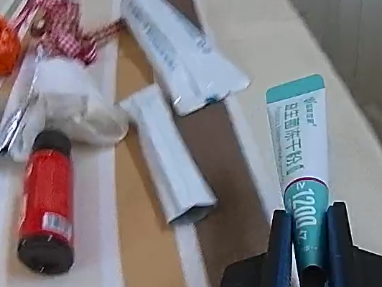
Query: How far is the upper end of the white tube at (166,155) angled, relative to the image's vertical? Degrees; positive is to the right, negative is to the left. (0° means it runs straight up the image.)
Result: -23
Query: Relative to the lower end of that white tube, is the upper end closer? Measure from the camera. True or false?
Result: false
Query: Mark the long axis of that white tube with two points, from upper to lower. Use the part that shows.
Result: (140,89) and (194,220)
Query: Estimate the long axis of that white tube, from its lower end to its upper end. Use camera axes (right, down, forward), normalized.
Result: (-0.30, -0.60, 0.74)
